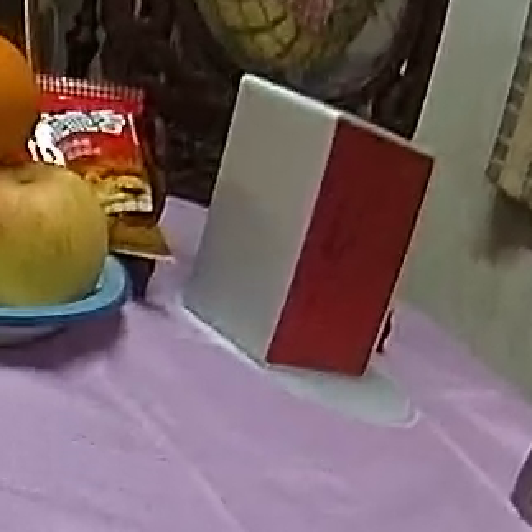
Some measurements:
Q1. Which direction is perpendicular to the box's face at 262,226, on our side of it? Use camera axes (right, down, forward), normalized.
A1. x=-0.68, y=-0.09, z=-0.73

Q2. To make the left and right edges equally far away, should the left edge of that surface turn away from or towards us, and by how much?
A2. turn it towards us by 43°

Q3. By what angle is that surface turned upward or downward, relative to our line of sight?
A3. up by 9°

